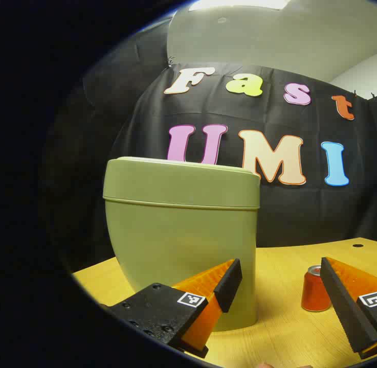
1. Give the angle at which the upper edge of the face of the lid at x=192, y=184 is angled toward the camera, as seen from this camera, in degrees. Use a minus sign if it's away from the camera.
-1
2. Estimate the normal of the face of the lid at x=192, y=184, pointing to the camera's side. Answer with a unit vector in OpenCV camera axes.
[-0.04, -0.02, -1.00]
